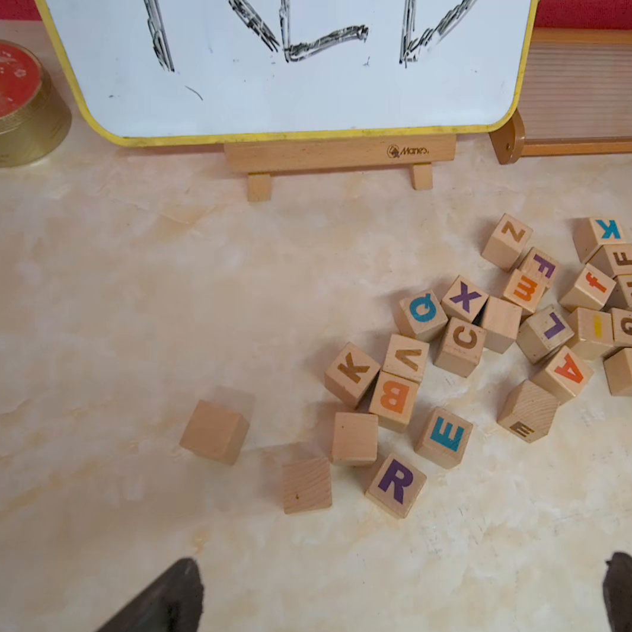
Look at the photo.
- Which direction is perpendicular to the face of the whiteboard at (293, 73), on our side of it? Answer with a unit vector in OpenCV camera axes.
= x=0.07, y=0.57, z=-0.82
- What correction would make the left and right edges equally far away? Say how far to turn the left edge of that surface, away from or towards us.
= turn it away from us by 1 deg
